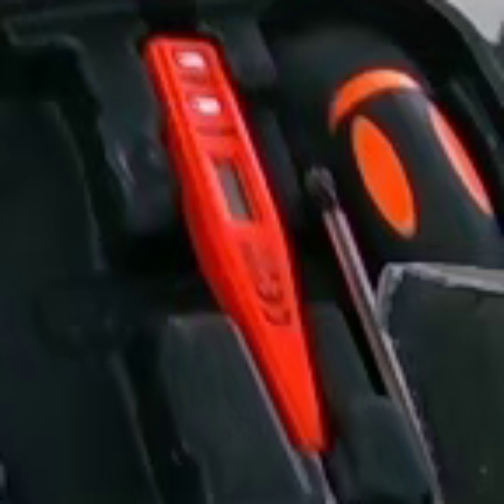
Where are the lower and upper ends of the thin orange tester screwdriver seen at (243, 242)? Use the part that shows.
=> (316, 457) and (171, 31)
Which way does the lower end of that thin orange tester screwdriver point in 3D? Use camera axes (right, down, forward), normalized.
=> [0.27, 0.81, -0.52]
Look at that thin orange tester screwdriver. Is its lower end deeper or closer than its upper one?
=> Closer.
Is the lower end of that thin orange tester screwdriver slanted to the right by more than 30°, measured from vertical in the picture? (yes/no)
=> No.
